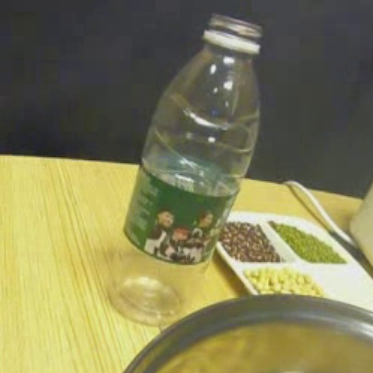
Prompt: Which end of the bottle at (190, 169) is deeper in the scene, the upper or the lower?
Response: Lower.

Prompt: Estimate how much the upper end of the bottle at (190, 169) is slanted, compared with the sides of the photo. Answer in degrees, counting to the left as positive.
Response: -18

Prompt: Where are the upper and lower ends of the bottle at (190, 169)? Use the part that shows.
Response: (236, 19) and (136, 320)

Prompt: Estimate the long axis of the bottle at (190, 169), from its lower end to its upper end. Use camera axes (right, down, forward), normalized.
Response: x=0.29, y=-0.92, z=-0.25

